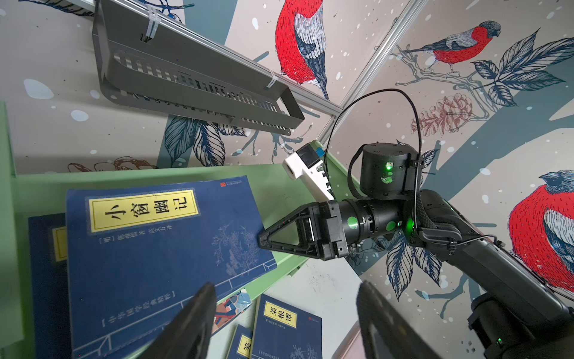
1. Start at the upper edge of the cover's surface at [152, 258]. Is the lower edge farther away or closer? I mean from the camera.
closer
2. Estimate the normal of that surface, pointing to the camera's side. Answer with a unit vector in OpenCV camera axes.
x=0.55, y=-0.59, z=-0.59
